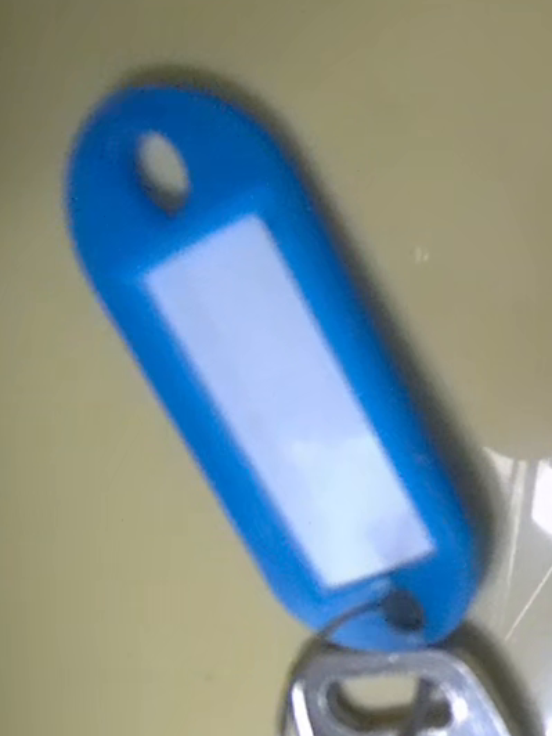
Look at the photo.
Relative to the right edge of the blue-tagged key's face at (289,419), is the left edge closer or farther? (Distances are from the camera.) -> Farther
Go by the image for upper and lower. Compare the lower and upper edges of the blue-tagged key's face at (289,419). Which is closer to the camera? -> Upper
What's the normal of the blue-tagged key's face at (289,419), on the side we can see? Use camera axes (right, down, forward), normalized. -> x=-0.53, y=0.28, z=-0.80
